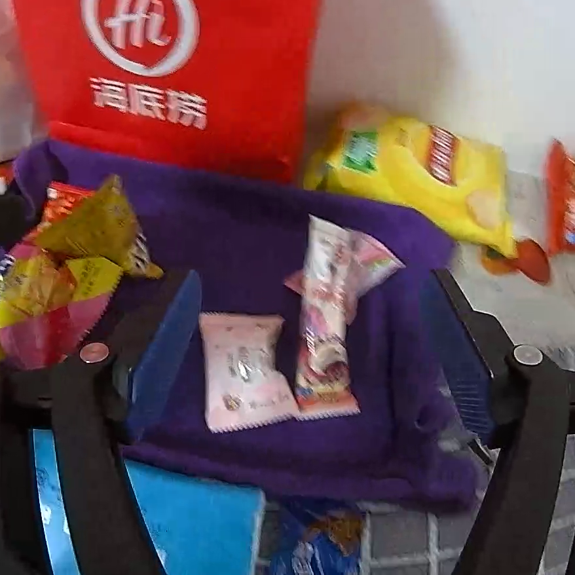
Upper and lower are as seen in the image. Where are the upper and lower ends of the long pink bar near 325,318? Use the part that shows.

330,216 and 319,418

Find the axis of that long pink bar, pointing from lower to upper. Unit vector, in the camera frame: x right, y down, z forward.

x=0.08, y=-0.99, z=0.15

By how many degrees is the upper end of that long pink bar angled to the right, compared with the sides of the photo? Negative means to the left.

3

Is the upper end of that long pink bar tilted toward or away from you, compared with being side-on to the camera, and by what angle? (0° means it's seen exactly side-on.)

Away from me by 5 deg.

